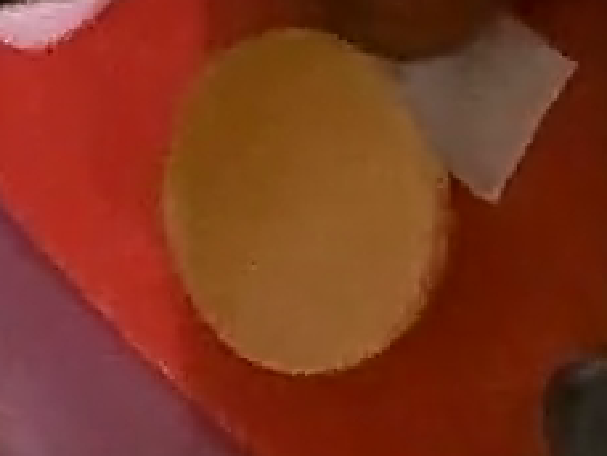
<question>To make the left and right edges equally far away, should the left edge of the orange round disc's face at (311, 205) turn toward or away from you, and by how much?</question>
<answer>turn it 32 degrees toward me</answer>
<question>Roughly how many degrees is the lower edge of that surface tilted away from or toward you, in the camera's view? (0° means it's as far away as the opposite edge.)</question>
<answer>3 degrees toward me</answer>
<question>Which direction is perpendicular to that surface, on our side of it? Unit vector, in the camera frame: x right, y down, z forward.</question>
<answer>(-0.54, -0.03, -0.84)</answer>
